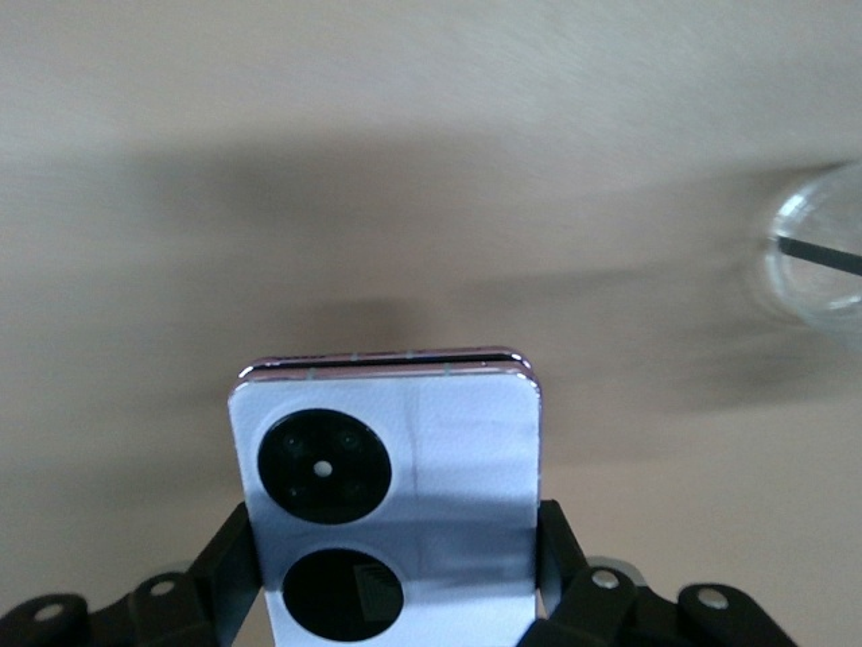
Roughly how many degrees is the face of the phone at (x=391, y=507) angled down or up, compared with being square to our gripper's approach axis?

Down by 10°.

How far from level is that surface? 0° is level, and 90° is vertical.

5°.

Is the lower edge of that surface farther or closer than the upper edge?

Farther.

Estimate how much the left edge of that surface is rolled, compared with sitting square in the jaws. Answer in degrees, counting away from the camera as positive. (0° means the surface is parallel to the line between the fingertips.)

1

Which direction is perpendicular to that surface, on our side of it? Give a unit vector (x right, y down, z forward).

[-0.02, 0.28, -0.96]

